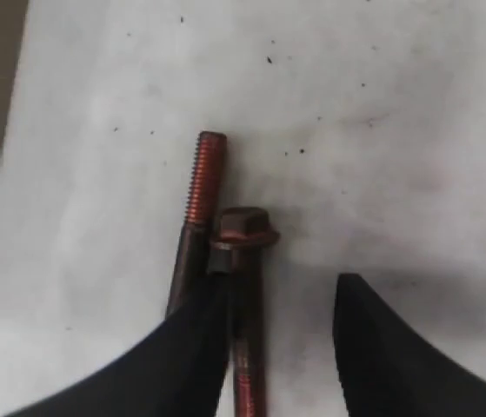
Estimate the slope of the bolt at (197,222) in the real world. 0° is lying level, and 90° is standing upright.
5°
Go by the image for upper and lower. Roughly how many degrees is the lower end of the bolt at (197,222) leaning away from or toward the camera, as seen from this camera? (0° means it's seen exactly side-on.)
away by 6°
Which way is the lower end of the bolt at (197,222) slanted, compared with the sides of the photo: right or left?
left
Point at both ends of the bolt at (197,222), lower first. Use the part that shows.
(177,317) and (216,132)
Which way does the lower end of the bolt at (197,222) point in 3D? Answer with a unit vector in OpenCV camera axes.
[-0.20, 0.98, 0.04]
